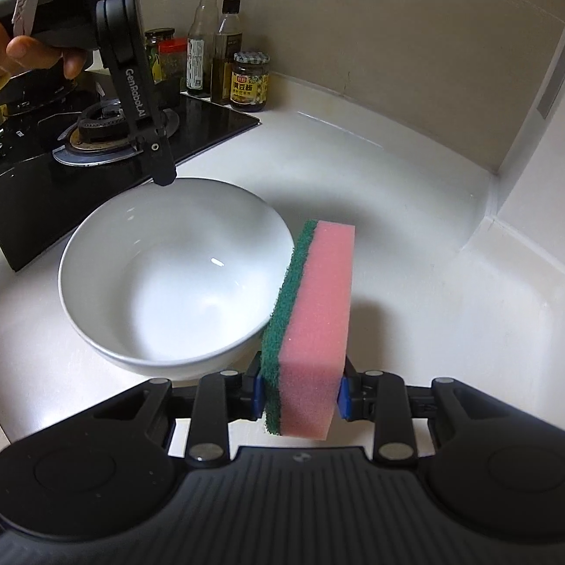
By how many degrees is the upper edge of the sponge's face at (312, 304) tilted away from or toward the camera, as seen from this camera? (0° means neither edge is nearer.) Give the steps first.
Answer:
Normal (right, down, forward): (-0.03, -0.75, -0.66)
Result: Away by 45 deg
